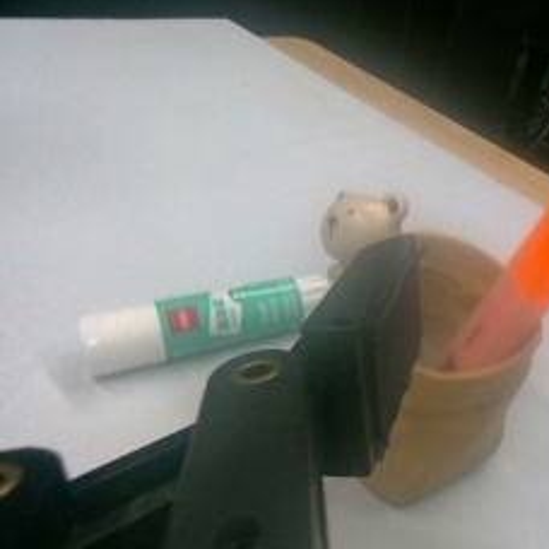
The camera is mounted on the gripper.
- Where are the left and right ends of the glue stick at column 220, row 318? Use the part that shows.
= column 84, row 351 and column 330, row 291
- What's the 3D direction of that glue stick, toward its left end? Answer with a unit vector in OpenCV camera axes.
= [-0.95, 0.21, -0.24]
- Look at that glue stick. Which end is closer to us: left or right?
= left
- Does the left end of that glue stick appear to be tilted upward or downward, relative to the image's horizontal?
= down
